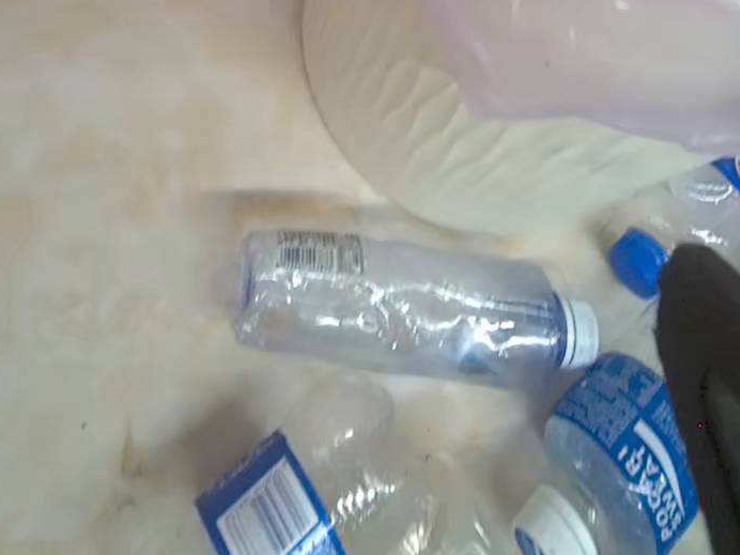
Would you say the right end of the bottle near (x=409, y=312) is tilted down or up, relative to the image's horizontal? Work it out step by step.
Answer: Ends: right (x=598, y=345); left (x=236, y=281)
Result: Down
